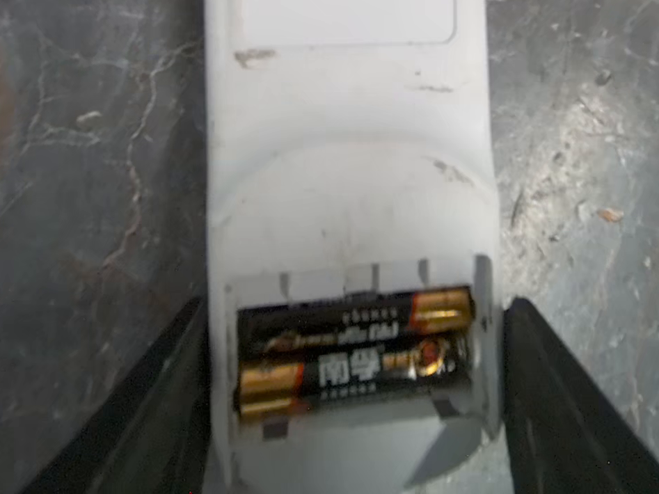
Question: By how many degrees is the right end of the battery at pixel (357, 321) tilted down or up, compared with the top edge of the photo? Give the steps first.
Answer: Ends: right (473, 307); left (238, 335)
Result: up by 7 degrees

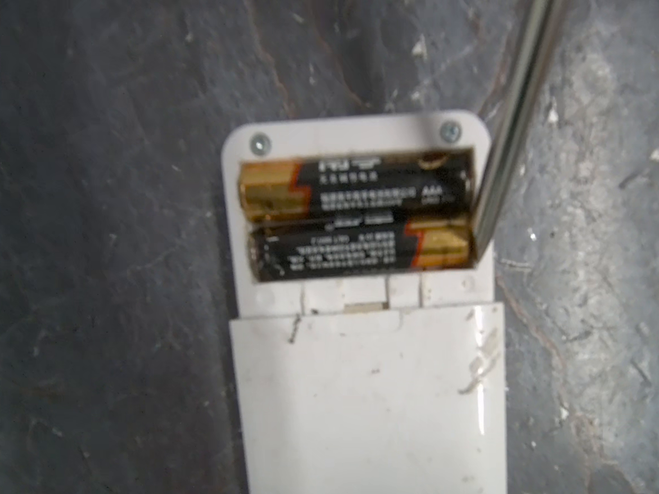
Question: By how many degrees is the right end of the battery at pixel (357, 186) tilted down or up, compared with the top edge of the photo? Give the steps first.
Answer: Ends: right (473, 179); left (239, 194)
Result: up by 4 degrees

